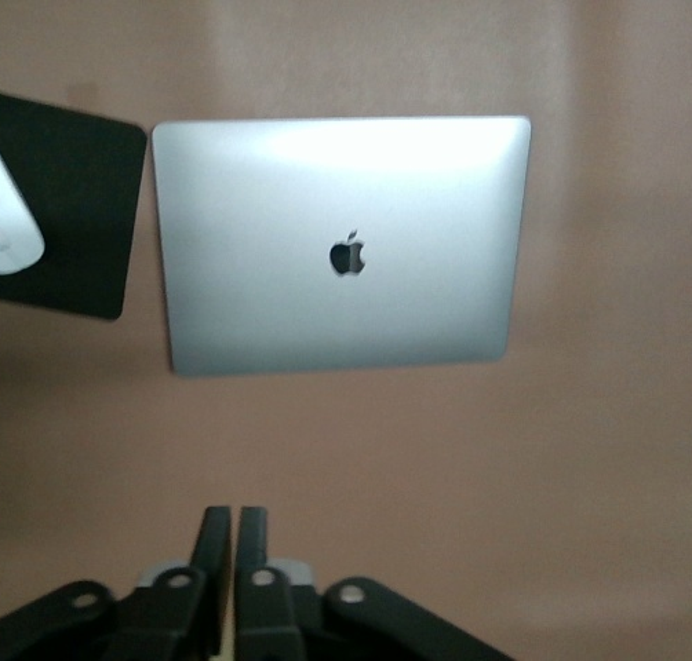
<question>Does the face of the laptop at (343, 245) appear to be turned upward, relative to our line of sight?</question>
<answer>No.</answer>
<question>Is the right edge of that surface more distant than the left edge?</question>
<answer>Yes.</answer>
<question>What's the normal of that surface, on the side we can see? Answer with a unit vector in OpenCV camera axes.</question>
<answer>(0.22, 0.31, -0.93)</answer>
